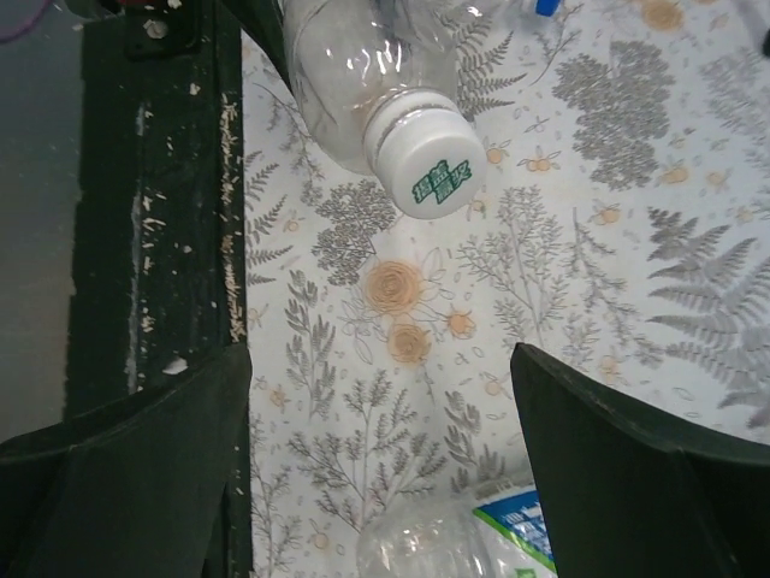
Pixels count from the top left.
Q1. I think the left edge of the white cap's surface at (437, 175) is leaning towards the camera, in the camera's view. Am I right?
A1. Yes.

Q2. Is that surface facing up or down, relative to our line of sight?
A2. Down.

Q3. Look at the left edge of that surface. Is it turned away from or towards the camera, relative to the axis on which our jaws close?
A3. Towards the camera.

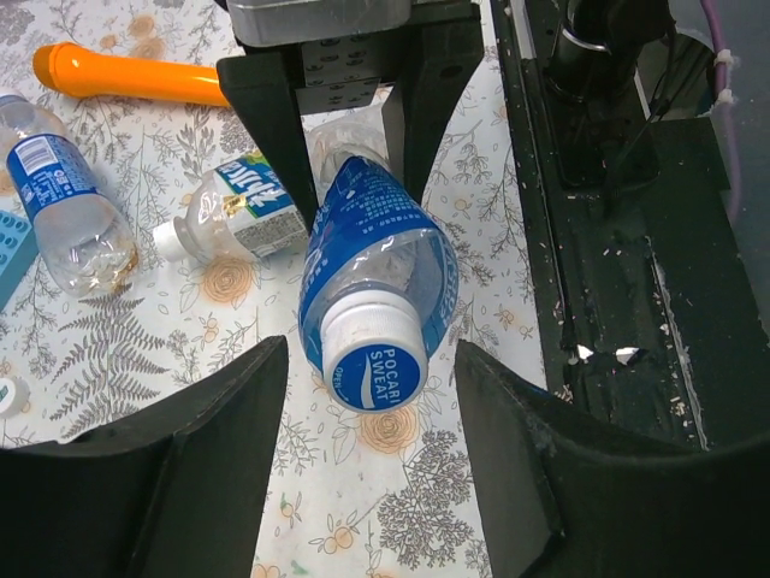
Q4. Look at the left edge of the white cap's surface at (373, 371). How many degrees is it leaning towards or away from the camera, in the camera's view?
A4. 7 degrees towards the camera.

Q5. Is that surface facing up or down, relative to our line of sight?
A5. Down.

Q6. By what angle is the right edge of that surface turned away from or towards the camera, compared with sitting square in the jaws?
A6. 6 degrees away from the camera.

